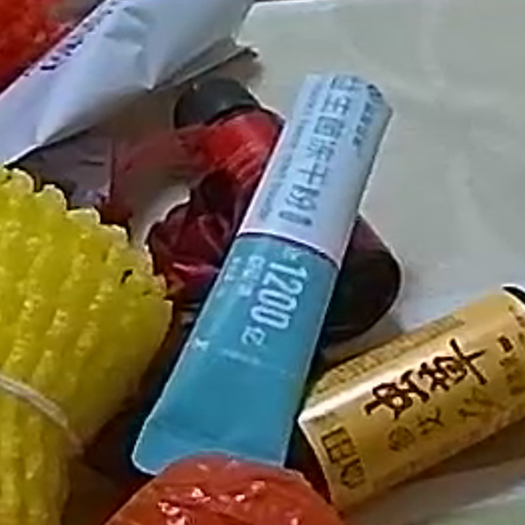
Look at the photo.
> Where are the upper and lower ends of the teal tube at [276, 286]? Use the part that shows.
[359, 77] and [191, 494]
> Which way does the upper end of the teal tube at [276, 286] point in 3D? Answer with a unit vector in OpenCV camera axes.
x=0.32, y=-0.77, z=0.54
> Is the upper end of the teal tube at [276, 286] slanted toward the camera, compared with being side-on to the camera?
no
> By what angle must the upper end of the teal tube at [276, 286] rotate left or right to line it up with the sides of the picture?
turn it 22° left
